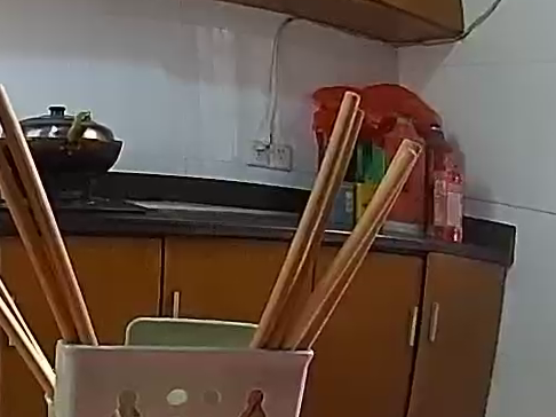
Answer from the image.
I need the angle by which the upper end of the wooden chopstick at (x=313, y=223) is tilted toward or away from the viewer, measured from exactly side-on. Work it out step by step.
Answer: Ends: upper (x=354, y=93); lower (x=264, y=352)
Axis, lower to upper (right, down, forward): (0.36, -0.93, 0.04)
Result: away by 2°
